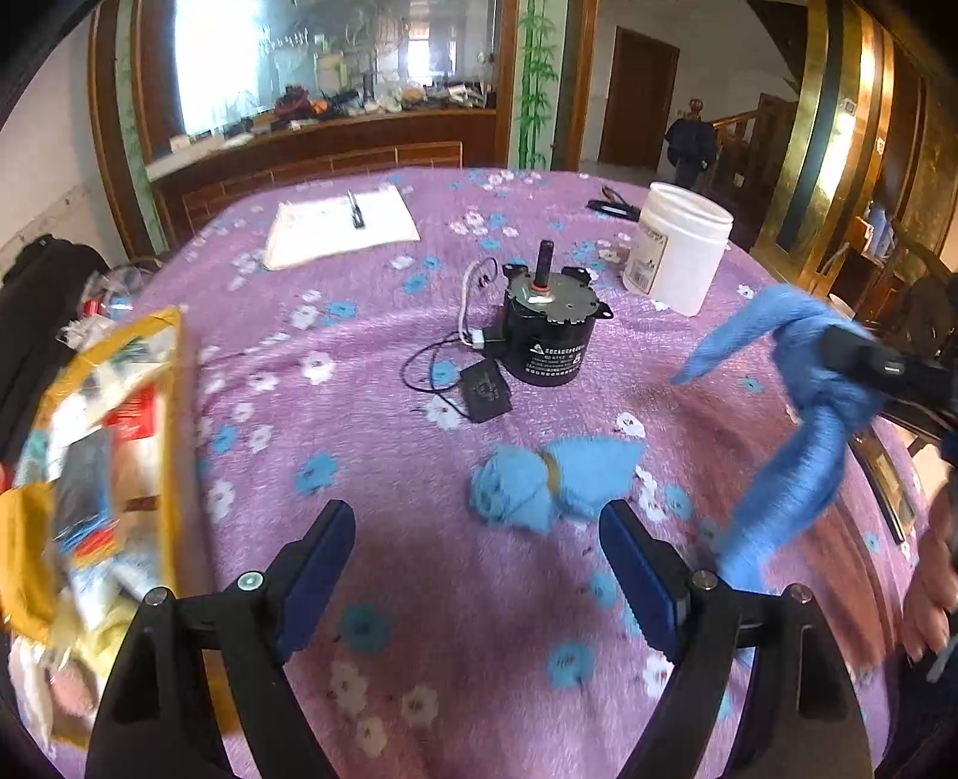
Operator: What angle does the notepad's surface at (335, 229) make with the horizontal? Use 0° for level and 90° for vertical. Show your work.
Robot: Normal (right, down, forward): (0.07, -0.64, -0.76)
Up: (0.06, -0.67, -0.74)
Result: 2 degrees
